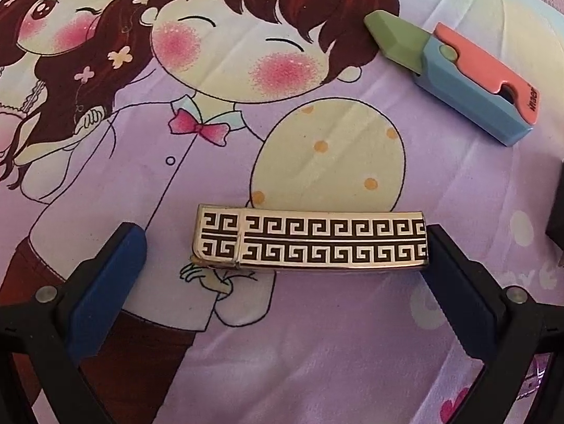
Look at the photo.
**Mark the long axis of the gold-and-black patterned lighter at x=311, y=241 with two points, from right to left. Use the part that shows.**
x=428, y=241 and x=194, y=231

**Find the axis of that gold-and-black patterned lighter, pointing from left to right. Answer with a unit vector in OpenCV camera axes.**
(1.00, 0.07, 0.03)

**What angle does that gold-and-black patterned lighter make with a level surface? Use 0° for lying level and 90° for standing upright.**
2°

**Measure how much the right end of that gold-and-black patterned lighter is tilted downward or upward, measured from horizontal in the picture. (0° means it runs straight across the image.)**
2° down

